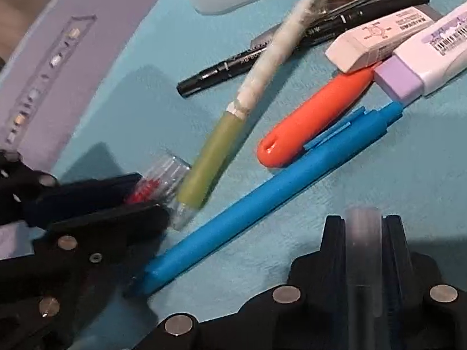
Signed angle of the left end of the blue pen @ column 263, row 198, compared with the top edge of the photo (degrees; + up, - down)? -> -36
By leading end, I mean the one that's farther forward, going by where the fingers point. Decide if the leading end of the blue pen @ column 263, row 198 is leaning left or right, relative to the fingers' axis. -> Right.
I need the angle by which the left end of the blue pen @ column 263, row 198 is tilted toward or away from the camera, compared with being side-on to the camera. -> Away by 6°.
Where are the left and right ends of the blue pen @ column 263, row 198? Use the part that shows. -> column 130, row 294 and column 399, row 101
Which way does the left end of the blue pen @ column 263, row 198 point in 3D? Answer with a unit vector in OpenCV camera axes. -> x=-0.81, y=0.57, z=0.11
